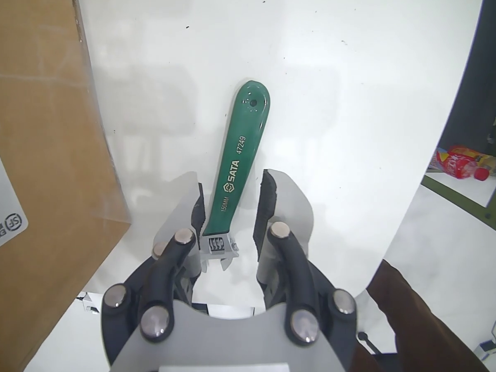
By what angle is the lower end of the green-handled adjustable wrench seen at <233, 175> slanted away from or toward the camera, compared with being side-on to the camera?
25° away
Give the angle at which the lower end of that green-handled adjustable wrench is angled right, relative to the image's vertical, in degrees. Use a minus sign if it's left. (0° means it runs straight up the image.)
-15
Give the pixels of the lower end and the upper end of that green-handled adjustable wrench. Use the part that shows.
<209, 266> and <257, 81>
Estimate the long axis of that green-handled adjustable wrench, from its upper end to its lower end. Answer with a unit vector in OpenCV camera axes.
(-0.27, 0.89, 0.36)
